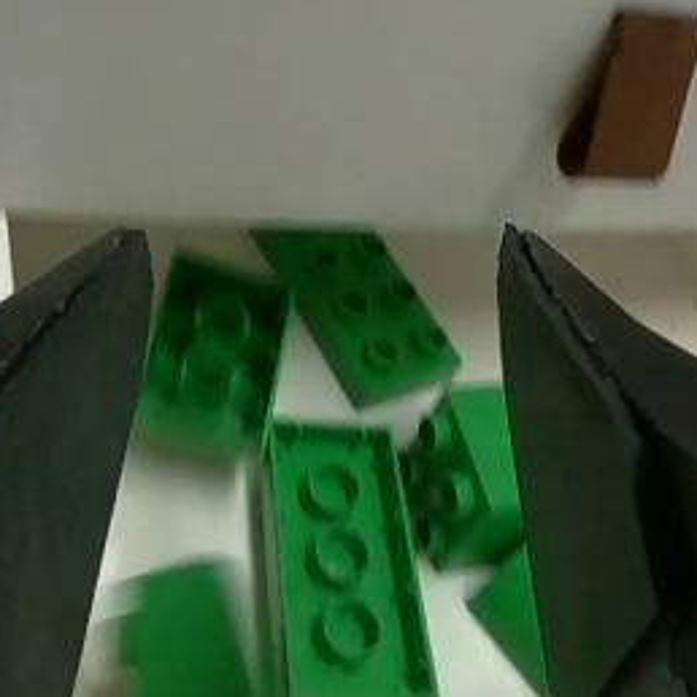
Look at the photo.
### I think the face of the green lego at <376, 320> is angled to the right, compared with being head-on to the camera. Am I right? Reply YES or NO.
YES

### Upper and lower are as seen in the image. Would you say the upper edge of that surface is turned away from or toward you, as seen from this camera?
away from me

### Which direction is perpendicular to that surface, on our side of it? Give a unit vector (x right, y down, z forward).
x=0.31, y=-0.51, z=-0.80

